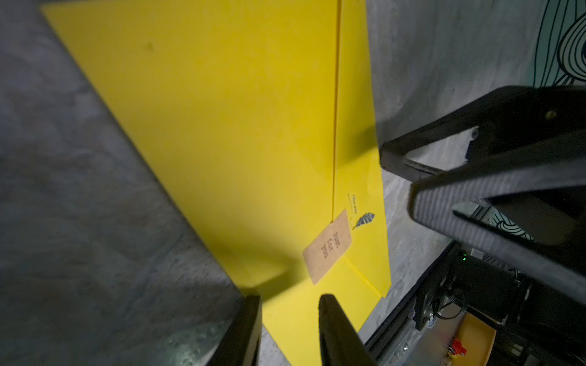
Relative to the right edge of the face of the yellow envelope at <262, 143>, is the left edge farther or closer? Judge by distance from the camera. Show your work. Normal (right, down, forward): (0.60, 0.24, -0.76)
Result: Closer
